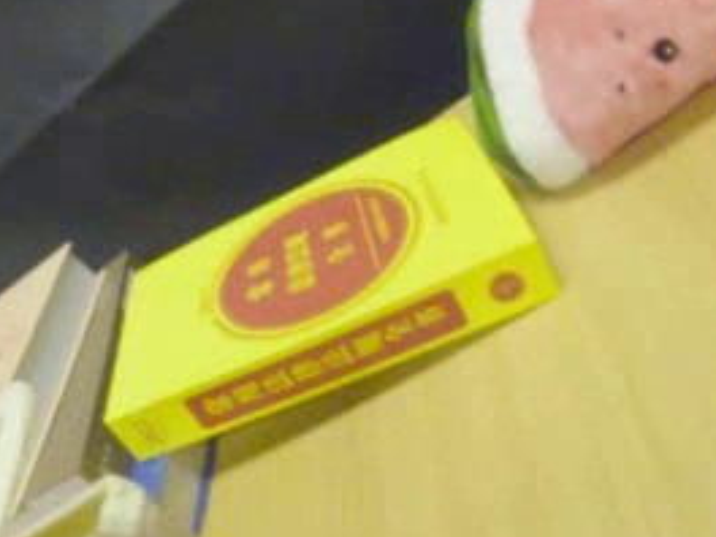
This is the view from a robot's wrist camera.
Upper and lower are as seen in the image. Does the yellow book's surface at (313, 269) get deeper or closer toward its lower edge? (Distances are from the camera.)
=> closer
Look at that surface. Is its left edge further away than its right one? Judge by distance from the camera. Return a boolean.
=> true
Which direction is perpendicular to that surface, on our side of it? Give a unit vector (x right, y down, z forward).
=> (-0.46, -0.71, -0.54)
